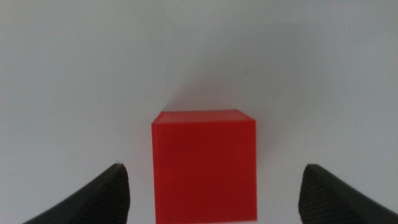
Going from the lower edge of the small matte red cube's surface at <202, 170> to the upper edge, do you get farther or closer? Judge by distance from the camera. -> Closer.
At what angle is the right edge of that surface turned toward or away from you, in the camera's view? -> 3 deg away from me.
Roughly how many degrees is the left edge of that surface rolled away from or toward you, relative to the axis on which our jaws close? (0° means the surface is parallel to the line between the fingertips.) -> 2 deg toward me.
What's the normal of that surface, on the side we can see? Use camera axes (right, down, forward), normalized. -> x=0.04, y=0.13, z=-0.99
